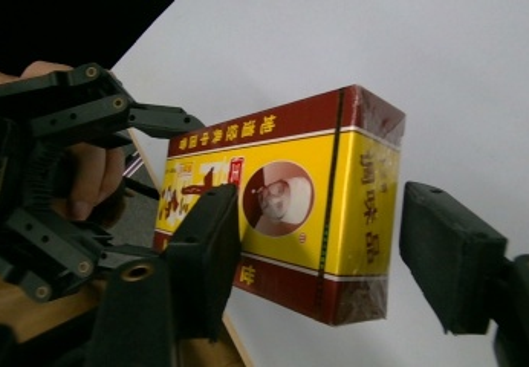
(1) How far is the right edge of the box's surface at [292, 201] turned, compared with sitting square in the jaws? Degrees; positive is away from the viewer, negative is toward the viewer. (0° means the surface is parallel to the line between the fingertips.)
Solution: -47
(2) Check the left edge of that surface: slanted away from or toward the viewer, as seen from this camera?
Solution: Away from the viewer
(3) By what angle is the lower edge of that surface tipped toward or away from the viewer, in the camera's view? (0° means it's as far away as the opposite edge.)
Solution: Toward the viewer by 9°
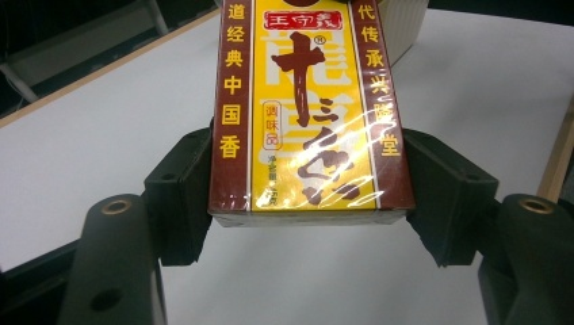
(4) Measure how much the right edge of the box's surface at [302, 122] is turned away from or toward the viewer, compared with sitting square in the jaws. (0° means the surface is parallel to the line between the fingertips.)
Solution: Away from the viewer by 2°
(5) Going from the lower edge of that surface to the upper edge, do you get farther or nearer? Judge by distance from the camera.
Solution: Farther
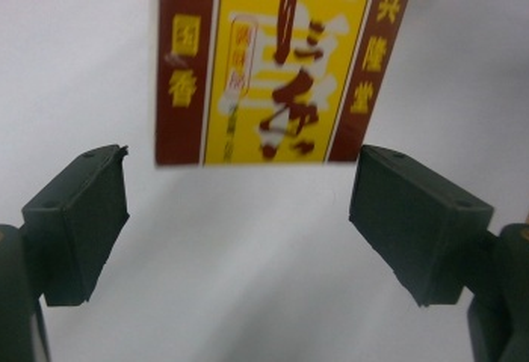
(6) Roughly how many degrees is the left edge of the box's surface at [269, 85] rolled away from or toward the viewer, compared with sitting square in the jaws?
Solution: Toward the viewer by 7°
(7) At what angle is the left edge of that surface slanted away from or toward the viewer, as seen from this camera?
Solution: Toward the viewer by 16°
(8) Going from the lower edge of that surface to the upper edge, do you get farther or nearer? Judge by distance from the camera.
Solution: Nearer
